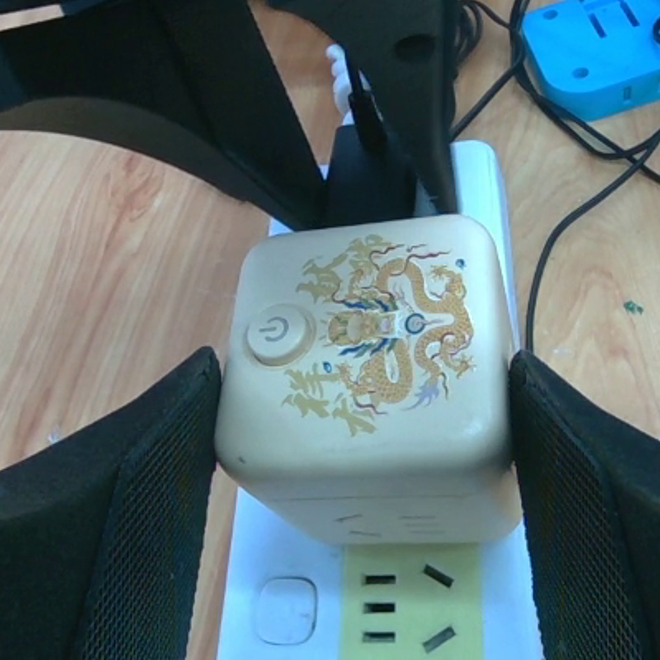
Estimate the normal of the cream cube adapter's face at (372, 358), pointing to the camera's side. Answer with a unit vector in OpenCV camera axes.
x=-0.28, y=-0.48, z=-0.83
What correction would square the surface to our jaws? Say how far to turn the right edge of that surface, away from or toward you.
turn it away from me by 13 degrees
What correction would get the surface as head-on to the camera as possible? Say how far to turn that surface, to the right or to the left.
turn it right by 15 degrees
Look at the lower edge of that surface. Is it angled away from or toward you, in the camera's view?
toward
